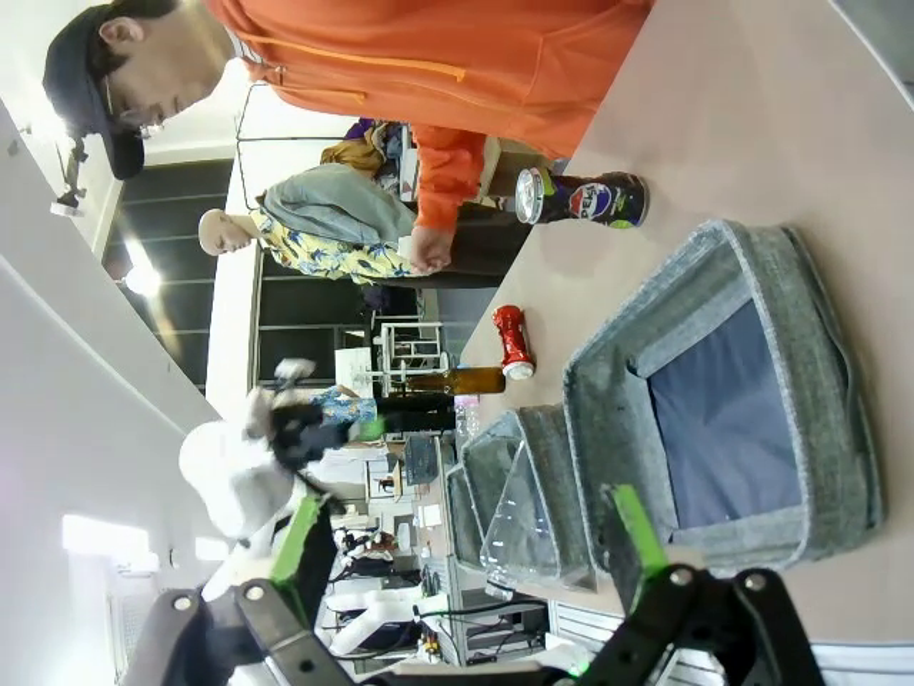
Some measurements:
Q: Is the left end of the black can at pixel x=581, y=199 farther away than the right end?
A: no
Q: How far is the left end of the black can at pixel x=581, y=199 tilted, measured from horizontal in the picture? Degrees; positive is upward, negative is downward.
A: 2
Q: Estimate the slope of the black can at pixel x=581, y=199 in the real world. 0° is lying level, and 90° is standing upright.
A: 87 degrees
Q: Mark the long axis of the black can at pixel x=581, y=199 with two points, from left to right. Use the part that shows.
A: x=516, y=197 and x=647, y=202
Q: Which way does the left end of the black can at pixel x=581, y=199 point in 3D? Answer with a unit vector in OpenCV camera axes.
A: [-0.97, 0.08, -0.23]
